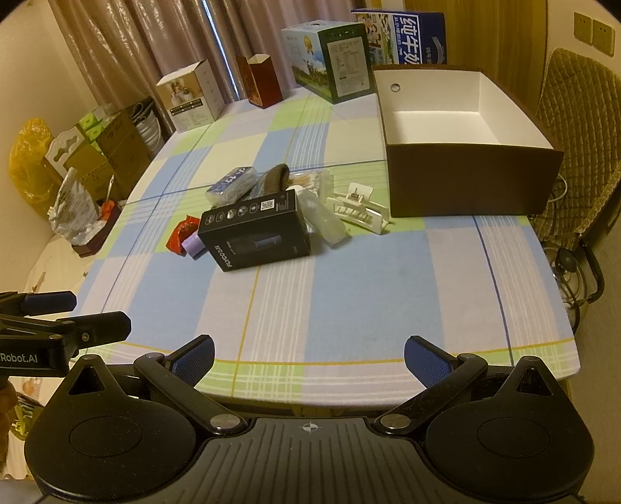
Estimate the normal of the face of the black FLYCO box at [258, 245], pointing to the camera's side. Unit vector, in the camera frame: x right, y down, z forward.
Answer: x=0.06, y=0.71, z=-0.71
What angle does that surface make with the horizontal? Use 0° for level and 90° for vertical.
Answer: 84°
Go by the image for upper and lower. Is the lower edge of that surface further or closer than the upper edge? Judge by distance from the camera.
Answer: Further
